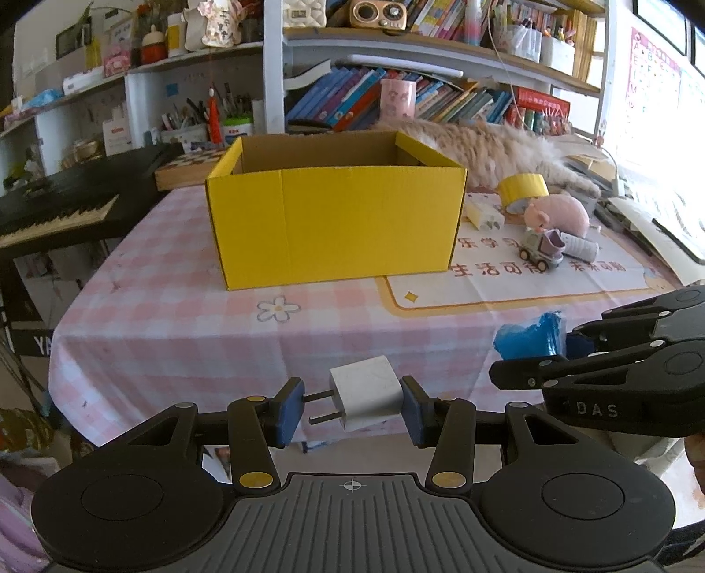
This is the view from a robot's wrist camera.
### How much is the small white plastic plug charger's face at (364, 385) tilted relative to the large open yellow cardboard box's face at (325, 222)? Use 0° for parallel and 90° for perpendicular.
89°

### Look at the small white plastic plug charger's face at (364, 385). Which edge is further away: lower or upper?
Upper

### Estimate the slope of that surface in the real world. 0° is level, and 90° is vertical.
2°

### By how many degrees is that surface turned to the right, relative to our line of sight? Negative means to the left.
2

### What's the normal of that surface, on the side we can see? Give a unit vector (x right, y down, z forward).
x=0.00, y=-0.81, z=-0.59

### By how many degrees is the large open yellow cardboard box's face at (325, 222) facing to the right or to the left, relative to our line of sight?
7° right

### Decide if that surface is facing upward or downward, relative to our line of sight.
Down

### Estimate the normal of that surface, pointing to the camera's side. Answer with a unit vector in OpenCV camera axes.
x=0.19, y=0.59, z=-0.79

